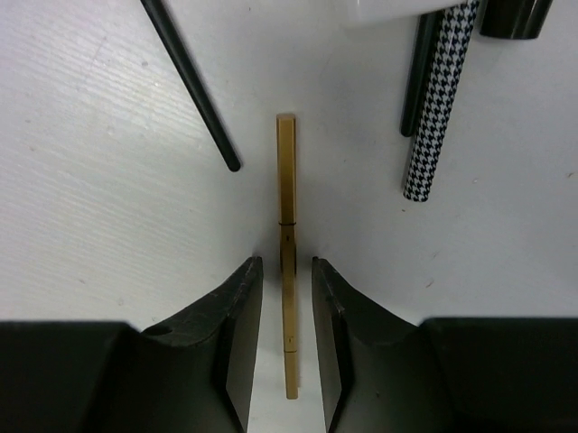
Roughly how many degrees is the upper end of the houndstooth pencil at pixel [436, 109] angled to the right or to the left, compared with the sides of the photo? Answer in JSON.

{"direction": "right", "degrees": 13}

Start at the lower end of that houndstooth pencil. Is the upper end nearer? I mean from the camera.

Yes

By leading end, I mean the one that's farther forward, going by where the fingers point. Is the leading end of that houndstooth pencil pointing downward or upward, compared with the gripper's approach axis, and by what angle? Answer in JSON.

{"direction": "up", "degrees": 75}

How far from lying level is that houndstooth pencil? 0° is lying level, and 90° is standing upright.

2°

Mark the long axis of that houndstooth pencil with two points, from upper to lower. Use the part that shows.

[462, 0] and [415, 201]

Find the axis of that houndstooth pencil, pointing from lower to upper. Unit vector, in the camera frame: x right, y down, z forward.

(0.01, -0.83, -0.56)

